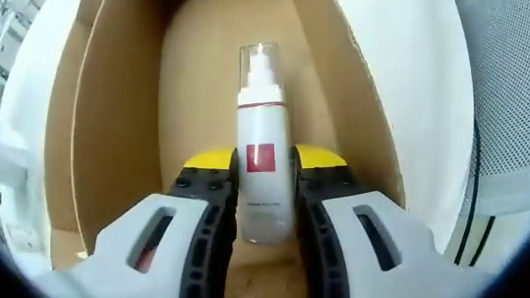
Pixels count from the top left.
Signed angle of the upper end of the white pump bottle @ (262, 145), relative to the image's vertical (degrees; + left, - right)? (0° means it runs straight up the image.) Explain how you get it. Ends: upper (258, 43); lower (266, 244)
Result: 2
